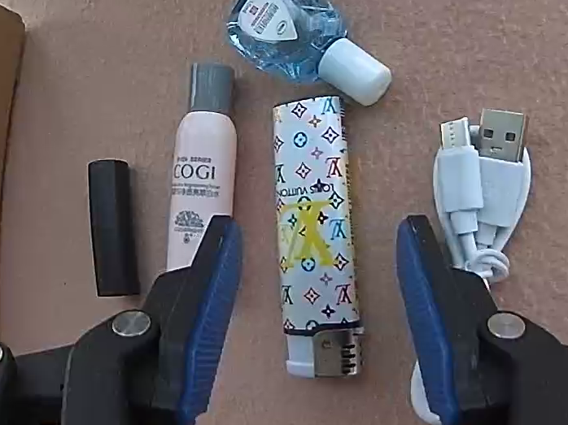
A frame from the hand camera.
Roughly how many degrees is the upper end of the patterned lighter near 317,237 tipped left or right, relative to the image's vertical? 3 deg left
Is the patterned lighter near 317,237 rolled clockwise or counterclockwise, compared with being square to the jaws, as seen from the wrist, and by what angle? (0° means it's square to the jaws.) 4 deg counterclockwise
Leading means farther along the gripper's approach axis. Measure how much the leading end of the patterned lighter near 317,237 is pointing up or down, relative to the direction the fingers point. 60 deg up
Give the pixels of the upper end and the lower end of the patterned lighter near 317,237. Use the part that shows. 308,96 and 325,377
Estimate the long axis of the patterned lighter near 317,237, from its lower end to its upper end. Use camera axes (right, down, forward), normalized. (-0.05, -1.00, 0.04)
